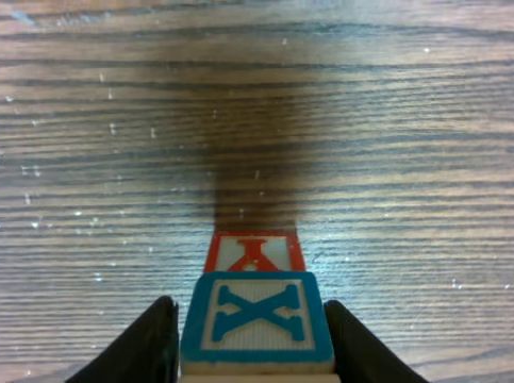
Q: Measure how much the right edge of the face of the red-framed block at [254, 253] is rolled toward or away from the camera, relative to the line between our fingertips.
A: Away by 2°
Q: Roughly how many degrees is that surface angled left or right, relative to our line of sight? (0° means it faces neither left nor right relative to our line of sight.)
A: Right by 3°
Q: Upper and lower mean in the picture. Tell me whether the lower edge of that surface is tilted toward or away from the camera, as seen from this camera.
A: Toward
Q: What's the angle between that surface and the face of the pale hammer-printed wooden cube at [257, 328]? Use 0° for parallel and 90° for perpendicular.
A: 7°
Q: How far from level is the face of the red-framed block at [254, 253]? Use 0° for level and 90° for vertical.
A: 86°
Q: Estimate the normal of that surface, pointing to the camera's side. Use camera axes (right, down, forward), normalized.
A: [0.03, -0.95, -0.31]
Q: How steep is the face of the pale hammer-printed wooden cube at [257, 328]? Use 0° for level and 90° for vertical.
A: 87°
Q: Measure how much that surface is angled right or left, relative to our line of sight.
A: Left by 1°
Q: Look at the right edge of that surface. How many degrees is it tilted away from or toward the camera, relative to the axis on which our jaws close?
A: Toward by 1°
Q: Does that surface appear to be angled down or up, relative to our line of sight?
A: Up
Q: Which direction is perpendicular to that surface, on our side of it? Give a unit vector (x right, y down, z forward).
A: [-0.01, -0.91, -0.42]
